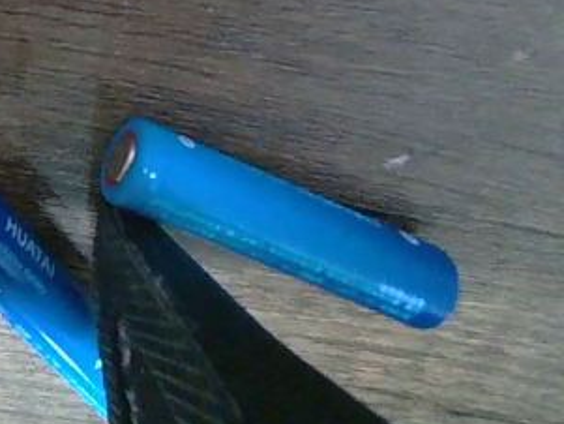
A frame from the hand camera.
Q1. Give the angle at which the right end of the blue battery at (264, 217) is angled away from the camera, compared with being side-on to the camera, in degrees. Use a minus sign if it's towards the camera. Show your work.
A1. Ends: right (457, 301); left (108, 148)
Axis, left to right (right, down, forward): [0.77, 0.32, 0.55]
Result: 34

